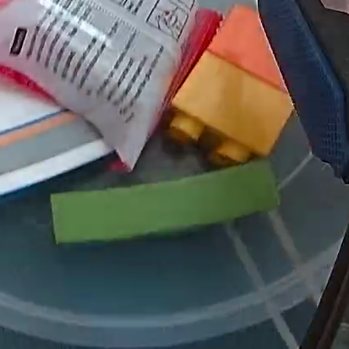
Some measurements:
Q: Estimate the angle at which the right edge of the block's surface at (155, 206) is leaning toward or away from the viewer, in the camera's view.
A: 3° away.
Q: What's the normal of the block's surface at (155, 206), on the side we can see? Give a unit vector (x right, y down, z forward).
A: [0.09, -0.09, -0.99]
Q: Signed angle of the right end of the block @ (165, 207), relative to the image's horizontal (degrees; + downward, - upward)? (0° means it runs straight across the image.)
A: -10
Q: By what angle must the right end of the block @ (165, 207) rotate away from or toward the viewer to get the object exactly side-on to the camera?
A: Turn it 5° toward the viewer.
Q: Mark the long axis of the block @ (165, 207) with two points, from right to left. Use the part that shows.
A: (276, 182) and (52, 220)
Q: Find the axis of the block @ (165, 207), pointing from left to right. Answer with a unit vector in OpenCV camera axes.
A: [0.98, -0.18, 0.11]
